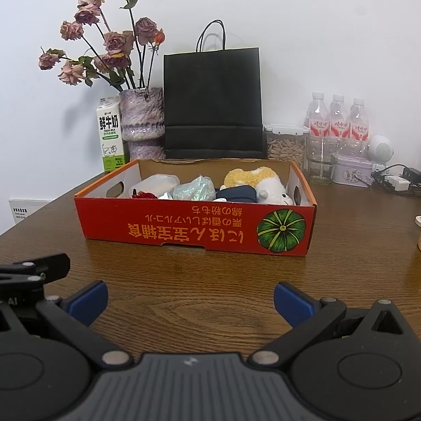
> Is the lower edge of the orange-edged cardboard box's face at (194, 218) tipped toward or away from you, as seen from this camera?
away
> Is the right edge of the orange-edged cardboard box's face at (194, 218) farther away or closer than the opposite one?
closer
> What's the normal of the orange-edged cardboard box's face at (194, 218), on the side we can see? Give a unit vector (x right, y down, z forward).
(-0.17, 0.45, -0.88)
